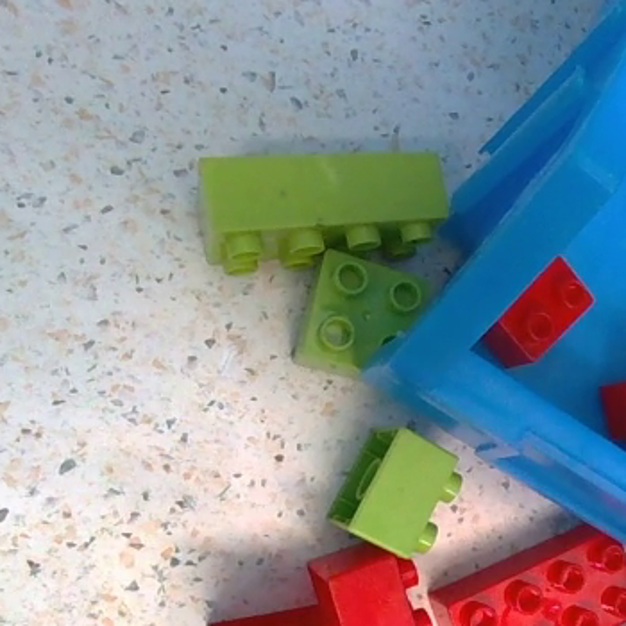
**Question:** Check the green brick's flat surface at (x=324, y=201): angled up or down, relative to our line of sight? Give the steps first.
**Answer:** Normal (right, down, forward): x=0.16, y=-0.19, z=-0.97
Result: Up

